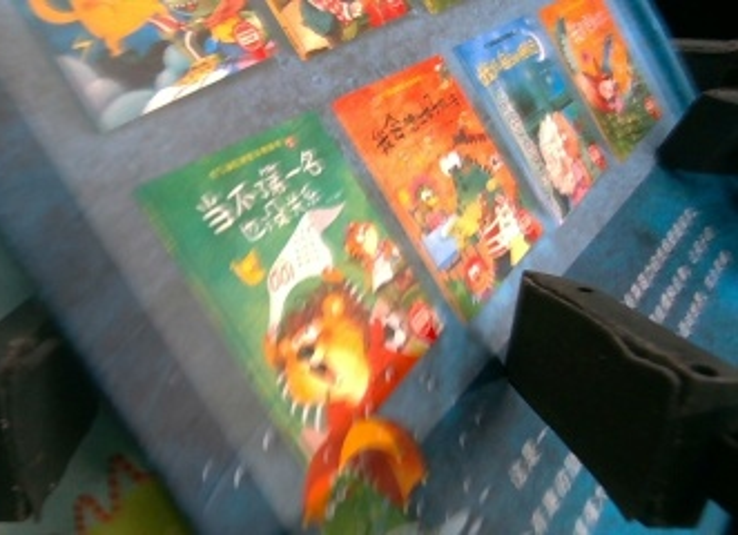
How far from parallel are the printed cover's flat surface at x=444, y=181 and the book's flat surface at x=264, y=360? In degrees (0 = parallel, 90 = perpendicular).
10 degrees
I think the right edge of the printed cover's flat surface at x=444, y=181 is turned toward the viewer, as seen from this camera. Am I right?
No
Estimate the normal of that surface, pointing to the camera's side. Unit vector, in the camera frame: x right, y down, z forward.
[0.63, -0.26, -0.73]
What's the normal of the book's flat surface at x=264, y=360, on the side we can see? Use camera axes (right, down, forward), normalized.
[0.52, -0.18, -0.83]
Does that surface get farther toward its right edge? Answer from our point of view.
Yes
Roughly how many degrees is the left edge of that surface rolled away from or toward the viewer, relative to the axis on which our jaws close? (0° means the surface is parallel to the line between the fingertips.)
20 degrees toward the viewer
